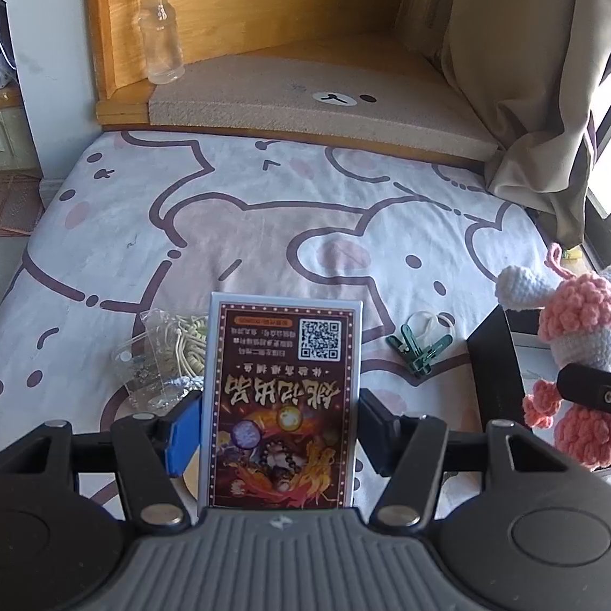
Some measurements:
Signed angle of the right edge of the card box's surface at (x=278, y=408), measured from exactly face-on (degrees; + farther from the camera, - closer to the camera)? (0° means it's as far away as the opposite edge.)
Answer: 2
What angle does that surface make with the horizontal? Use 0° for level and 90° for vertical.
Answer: 23 degrees
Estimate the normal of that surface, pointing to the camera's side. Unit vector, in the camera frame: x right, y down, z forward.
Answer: [0.10, -0.22, -0.97]
